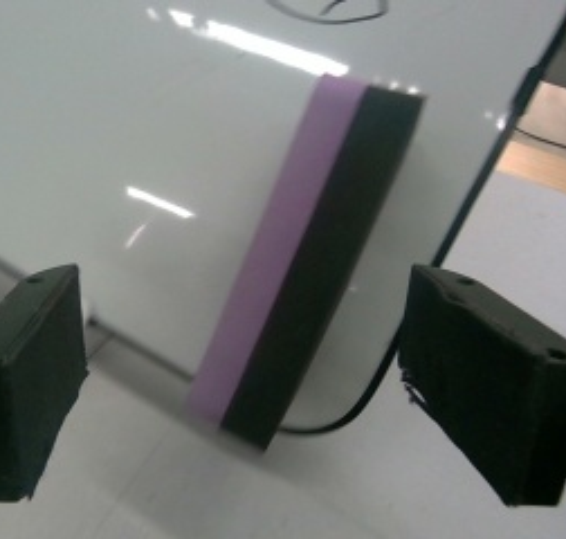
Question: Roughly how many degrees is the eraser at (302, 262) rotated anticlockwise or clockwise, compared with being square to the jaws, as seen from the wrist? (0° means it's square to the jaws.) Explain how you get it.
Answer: Ends: upper (378, 80); lower (230, 433)
Axis, lower to upper (right, down, forward): (0.38, -0.92, -0.02)
Fingers: (-0.17, -0.31, 0.94)
Result: clockwise by 22 deg

